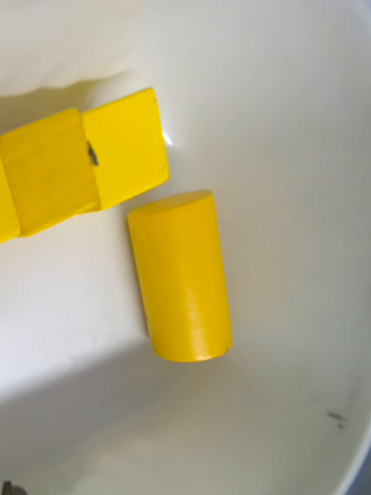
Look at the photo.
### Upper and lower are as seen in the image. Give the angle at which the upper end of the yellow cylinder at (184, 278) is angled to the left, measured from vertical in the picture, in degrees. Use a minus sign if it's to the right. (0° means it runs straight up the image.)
7

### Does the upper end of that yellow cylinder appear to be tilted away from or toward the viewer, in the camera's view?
toward the viewer

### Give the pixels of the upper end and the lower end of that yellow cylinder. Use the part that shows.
(173, 195) and (195, 361)

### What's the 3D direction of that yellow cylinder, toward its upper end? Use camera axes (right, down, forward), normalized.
x=-0.15, y=-0.96, z=-0.24

